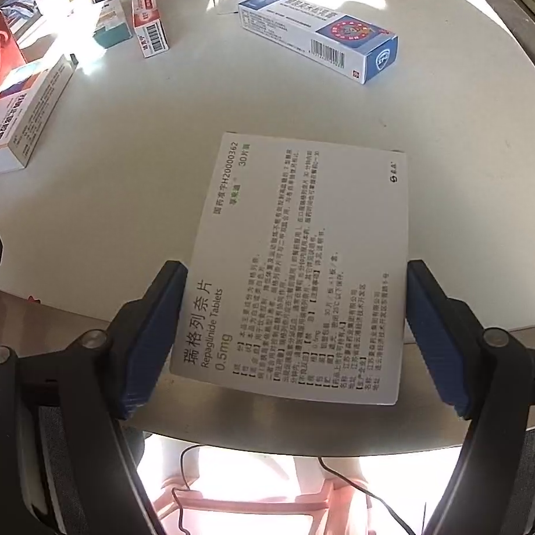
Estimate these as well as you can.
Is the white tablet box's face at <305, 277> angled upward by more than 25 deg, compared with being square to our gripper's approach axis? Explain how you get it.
Normal (right, down, forward): [-0.09, -0.24, -0.97]
Fingers: [0.07, -0.51, 0.86]
Result: yes
